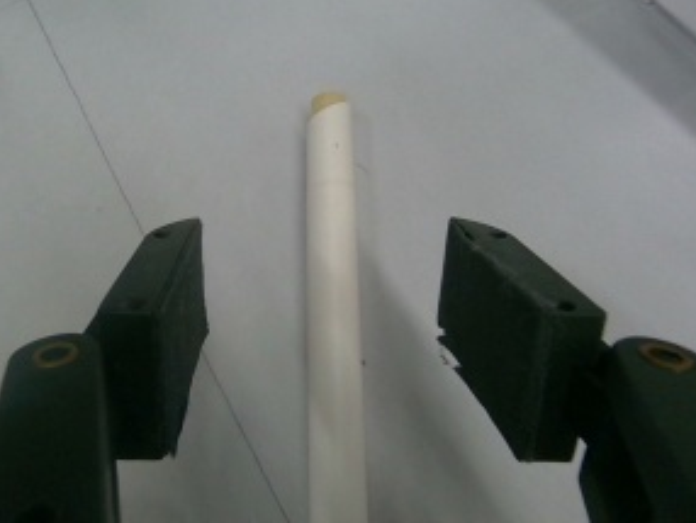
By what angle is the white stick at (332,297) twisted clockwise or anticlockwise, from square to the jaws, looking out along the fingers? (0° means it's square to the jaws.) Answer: 0 degrees
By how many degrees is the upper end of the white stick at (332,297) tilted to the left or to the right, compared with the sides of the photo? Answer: 2 degrees to the left
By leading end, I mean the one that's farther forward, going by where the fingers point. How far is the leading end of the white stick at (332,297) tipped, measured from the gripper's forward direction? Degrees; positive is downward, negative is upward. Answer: -51
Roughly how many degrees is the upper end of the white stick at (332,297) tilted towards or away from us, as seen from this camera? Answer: 16 degrees away from us
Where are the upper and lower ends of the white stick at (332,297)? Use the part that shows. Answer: (326,93) and (338,522)
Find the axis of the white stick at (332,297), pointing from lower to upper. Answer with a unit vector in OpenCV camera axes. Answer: (-0.04, -0.95, 0.30)
